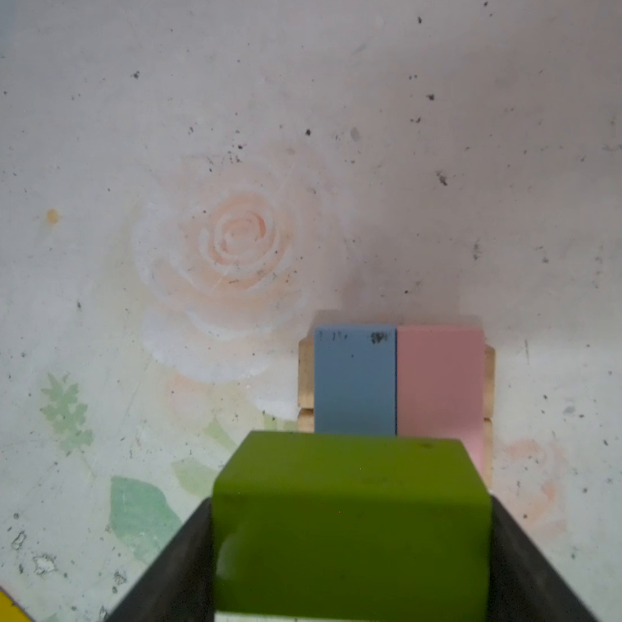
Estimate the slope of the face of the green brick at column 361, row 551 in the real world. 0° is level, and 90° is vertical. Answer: 6 degrees
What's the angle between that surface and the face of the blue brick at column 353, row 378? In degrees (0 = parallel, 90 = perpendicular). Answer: 6 degrees
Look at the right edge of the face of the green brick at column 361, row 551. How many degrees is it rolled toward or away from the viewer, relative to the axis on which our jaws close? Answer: 4 degrees toward
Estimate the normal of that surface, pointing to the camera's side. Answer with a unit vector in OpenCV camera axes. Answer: x=-0.15, y=-0.01, z=-0.99
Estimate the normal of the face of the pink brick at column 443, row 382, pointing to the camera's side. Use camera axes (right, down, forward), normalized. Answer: x=-0.20, y=0.09, z=-0.98
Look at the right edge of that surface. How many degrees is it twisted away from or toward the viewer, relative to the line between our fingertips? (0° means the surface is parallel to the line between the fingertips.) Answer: 6 degrees toward
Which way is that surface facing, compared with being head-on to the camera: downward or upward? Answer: down
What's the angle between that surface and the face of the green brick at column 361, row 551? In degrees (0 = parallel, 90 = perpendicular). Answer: 6 degrees
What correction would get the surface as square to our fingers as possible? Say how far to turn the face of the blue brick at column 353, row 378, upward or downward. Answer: turn it 24 degrees down
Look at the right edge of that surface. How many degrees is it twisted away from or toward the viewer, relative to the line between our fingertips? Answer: 5 degrees toward
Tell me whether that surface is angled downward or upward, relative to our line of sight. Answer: down
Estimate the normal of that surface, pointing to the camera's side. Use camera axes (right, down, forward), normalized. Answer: x=-0.18, y=0.08, z=-0.98
